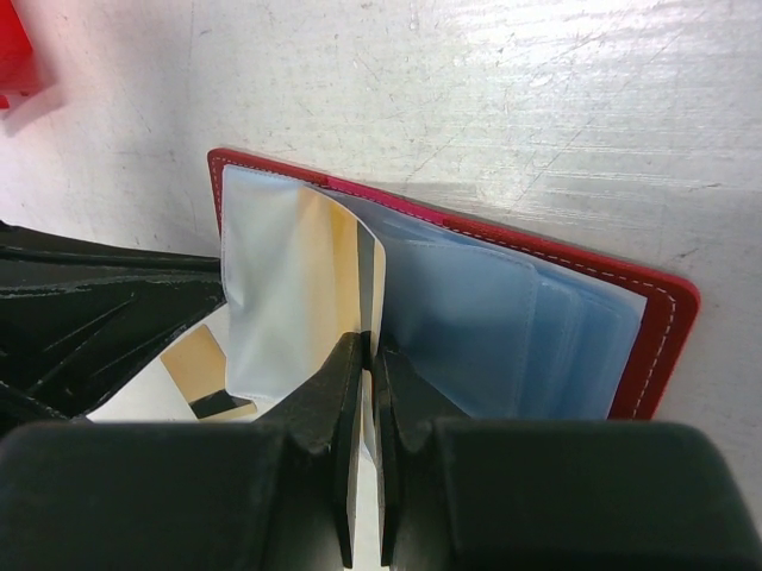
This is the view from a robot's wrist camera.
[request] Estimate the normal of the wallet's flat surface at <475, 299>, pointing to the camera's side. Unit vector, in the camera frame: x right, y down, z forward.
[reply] x=-0.58, y=0.40, z=-0.71
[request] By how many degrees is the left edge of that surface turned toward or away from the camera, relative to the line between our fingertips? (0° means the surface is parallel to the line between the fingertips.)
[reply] 36 degrees away from the camera
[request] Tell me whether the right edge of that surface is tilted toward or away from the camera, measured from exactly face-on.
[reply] Toward the camera
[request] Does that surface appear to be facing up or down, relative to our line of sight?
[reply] Down
